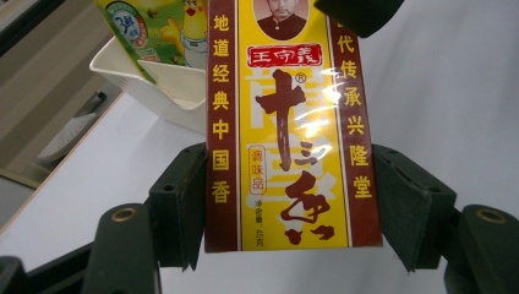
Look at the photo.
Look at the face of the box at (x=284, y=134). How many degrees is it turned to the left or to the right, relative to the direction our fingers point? left by 1°
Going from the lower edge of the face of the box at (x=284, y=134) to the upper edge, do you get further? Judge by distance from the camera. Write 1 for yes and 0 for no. 1
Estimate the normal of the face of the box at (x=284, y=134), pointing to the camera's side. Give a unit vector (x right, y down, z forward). [-0.02, -0.21, -0.98]
